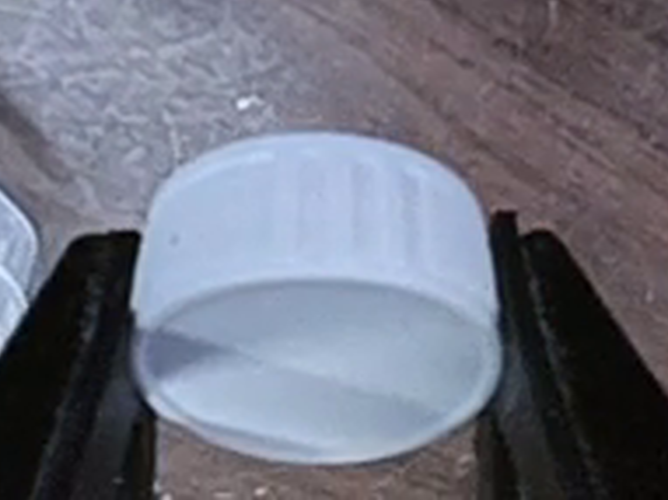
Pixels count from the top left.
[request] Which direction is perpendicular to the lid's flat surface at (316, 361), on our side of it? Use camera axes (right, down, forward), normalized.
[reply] [0.01, 0.76, -0.65]
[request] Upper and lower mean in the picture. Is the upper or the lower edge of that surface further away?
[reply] the lower edge
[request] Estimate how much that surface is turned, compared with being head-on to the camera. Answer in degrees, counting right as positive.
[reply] 0
